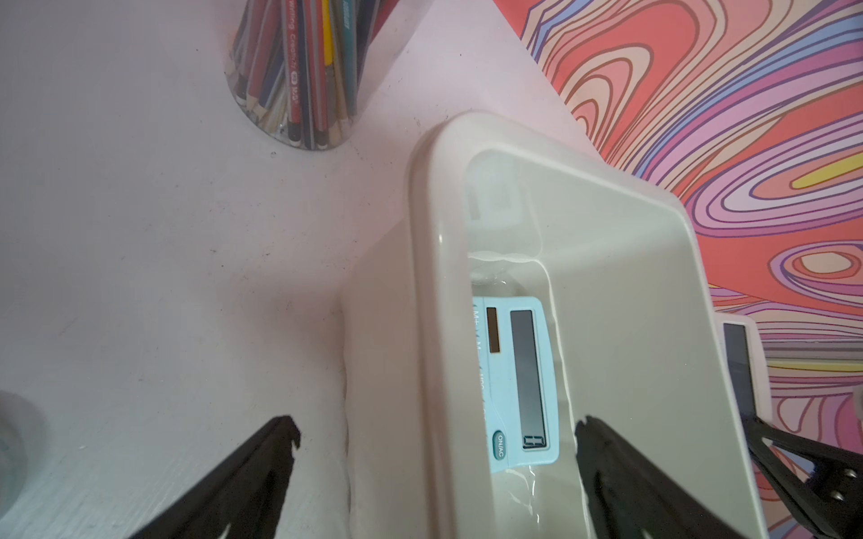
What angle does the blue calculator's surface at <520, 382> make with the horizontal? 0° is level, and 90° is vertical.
6°.
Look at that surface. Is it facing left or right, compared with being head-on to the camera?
Right.
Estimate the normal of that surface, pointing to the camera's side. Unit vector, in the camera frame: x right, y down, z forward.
x=0.48, y=-0.20, z=-0.85
